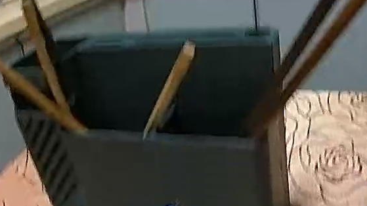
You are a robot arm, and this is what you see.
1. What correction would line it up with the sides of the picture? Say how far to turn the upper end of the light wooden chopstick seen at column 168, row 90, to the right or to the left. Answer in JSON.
{"turn": "left", "degrees": 27}
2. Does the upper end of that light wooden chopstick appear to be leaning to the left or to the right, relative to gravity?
Right.
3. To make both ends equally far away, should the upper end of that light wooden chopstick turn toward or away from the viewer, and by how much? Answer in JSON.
{"turn": "away", "degrees": 46}
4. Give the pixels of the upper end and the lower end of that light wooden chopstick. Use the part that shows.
column 193, row 43 and column 145, row 139
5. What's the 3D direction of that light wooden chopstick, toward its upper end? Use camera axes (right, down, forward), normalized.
(0.35, -0.61, -0.71)
